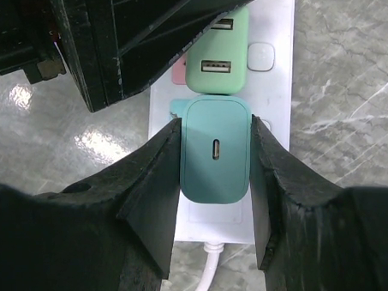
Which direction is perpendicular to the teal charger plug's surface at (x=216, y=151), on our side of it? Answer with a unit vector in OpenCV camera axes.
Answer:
x=-0.02, y=0.12, z=-0.99
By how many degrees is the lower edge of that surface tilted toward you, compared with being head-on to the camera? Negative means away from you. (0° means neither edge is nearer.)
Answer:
-8
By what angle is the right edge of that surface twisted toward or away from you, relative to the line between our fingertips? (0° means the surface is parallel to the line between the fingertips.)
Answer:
Away by 5°.
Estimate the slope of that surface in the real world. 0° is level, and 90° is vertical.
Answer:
4°.
